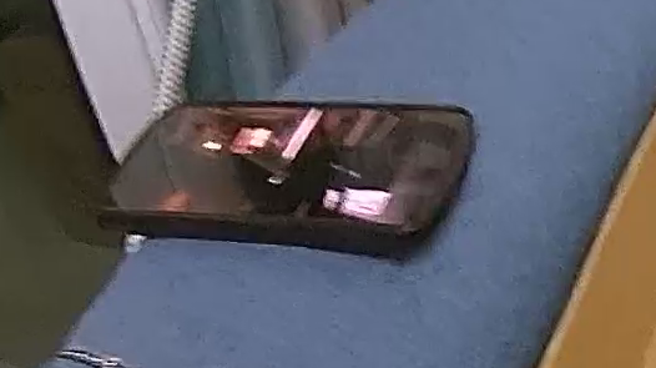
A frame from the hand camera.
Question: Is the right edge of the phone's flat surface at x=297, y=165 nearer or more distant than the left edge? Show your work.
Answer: Normal (right, down, forward): [-0.22, -0.76, -0.61]
Result: Nearer

